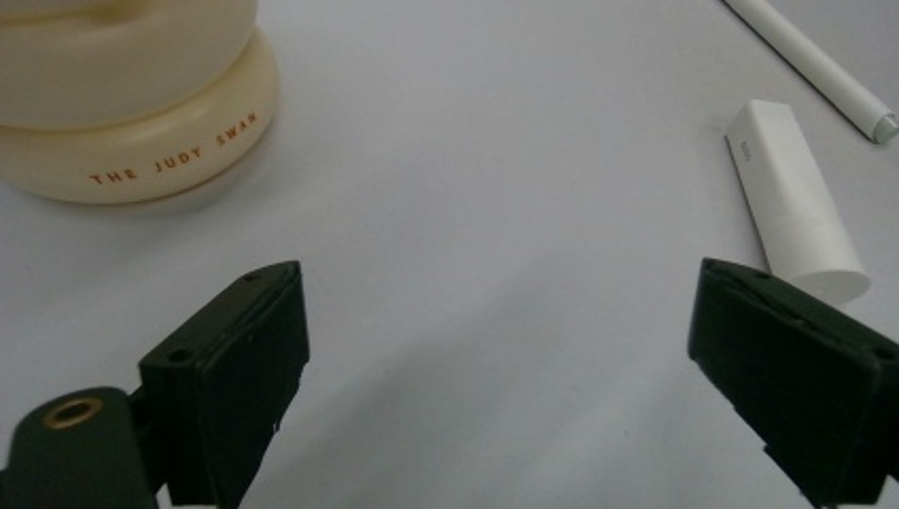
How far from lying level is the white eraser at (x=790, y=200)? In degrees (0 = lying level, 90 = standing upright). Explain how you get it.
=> Ends: upper (x=751, y=100); lower (x=832, y=304)
Axis, lower to upper (right, down, forward): x=0.14, y=-0.80, z=0.58
Up: x=0.08, y=-0.54, z=-0.84
Result: 2°
